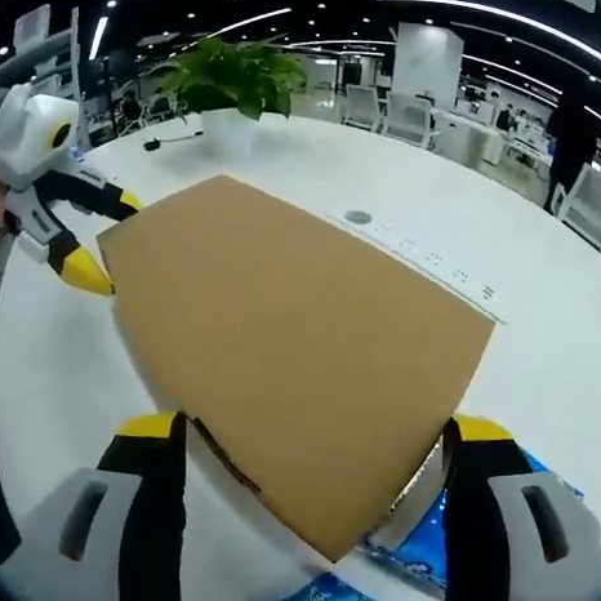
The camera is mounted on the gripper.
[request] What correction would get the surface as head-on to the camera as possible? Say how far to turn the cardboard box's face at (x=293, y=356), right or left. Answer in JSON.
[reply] {"turn": "right", "degrees": 2}
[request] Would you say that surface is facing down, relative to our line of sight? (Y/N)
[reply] N
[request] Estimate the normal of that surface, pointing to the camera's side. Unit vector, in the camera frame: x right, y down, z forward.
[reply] [0.00, -0.67, -0.74]
